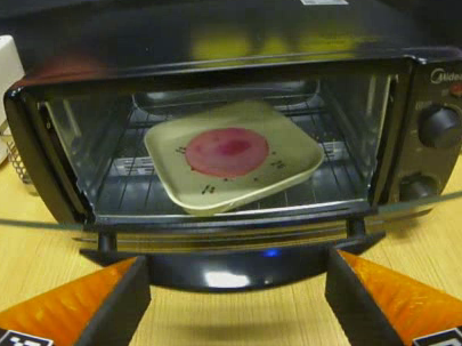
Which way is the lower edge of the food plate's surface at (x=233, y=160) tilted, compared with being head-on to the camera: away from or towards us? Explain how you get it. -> Normal (right, down, forward): (-0.08, -0.65, -0.75)
Result: Towards us.
